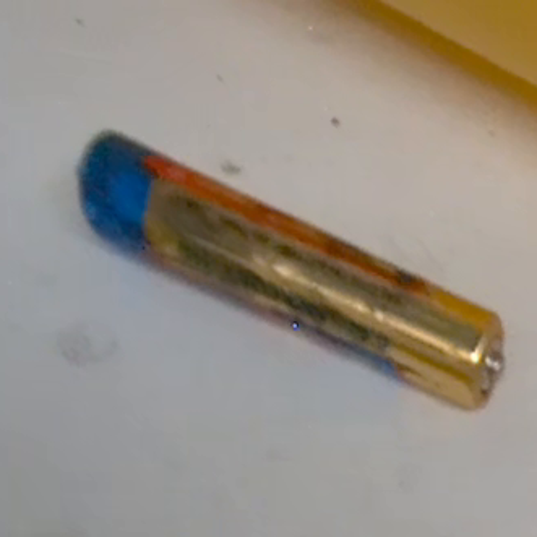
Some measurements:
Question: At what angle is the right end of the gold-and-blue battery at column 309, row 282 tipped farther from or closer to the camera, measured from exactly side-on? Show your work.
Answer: Ends: right column 500, row 374; left column 78, row 172
Axis, left to right (right, down, forward): (0.89, 0.30, -0.34)
Result: 19° closer

